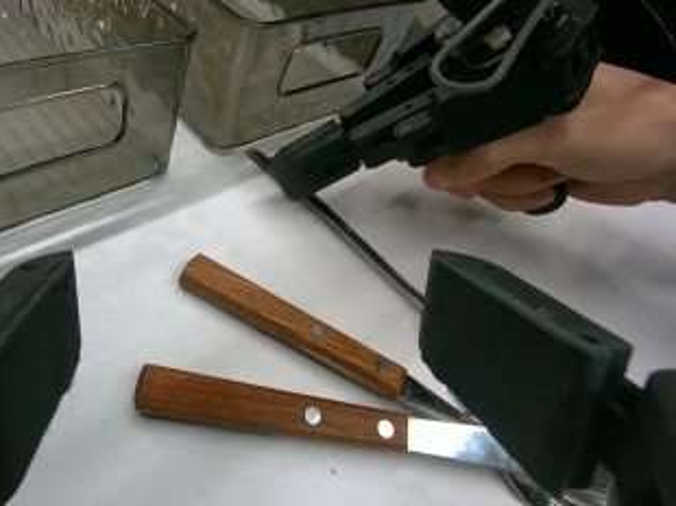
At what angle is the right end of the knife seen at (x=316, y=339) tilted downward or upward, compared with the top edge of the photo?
30° downward
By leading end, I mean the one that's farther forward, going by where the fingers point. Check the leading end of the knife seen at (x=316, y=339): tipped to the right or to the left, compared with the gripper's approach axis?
to the left
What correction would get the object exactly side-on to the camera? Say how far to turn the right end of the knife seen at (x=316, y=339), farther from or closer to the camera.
turn it 5° closer to the camera
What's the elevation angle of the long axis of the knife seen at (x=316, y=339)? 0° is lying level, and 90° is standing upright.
1°
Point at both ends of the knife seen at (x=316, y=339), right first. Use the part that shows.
(x=471, y=428) and (x=186, y=264)
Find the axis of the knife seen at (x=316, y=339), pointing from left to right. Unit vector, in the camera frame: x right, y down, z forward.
(0.88, 0.48, 0.03)
